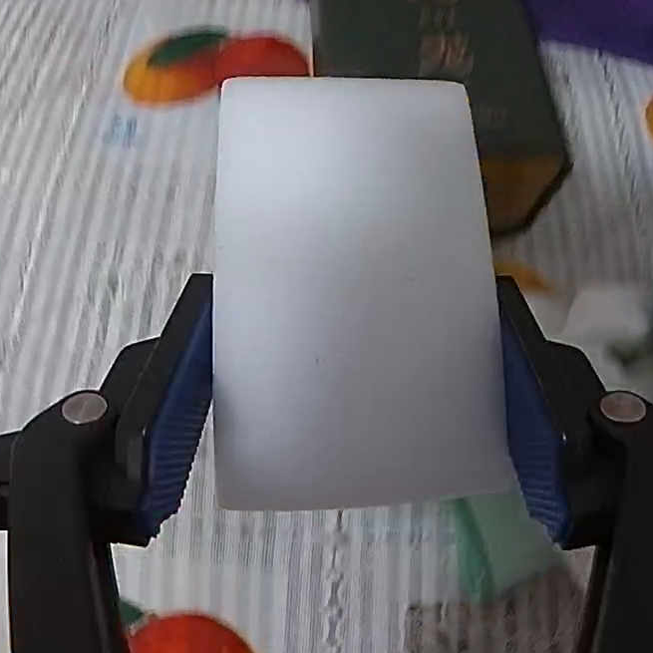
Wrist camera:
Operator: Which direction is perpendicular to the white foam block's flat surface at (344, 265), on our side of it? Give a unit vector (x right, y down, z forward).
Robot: x=0.09, y=-0.17, z=-0.98
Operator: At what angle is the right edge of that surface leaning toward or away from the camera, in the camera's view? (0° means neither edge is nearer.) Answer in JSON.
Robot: {"direction": "away", "degrees": 7}
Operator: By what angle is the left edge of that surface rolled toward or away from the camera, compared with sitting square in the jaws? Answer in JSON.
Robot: {"direction": "toward", "degrees": 6}
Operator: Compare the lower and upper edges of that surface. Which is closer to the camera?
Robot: Lower.
